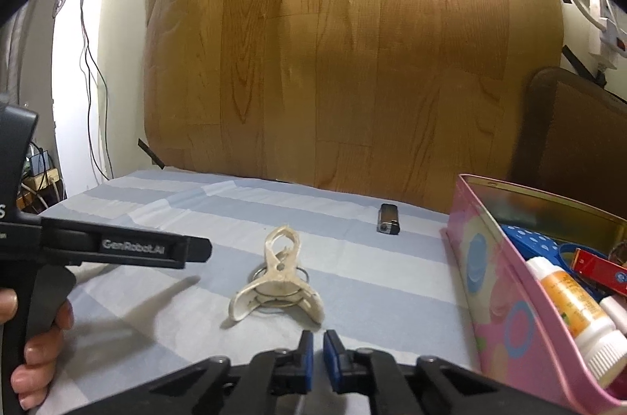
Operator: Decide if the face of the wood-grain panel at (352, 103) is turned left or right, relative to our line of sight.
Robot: Left
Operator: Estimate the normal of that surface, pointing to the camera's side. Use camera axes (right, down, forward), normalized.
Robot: [-0.34, 0.40, -0.85]
